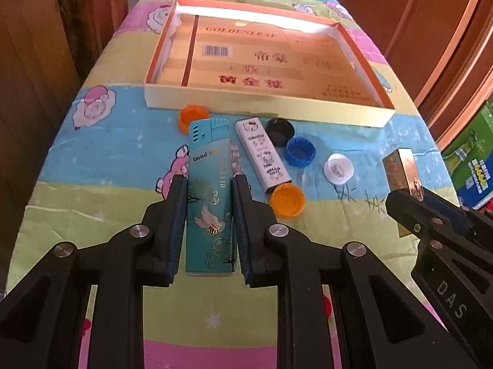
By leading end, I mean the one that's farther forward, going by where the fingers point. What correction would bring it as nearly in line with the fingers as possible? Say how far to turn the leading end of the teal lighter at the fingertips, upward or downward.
turn it 43° downward

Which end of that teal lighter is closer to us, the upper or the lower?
the lower end

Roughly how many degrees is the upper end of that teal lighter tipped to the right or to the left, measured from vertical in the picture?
1° to the left

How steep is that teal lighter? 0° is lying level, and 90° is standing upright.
9°

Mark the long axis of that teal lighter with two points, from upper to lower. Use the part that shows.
(209, 118) and (211, 276)

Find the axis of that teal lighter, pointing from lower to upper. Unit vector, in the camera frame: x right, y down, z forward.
x=-0.07, y=-0.96, z=0.28

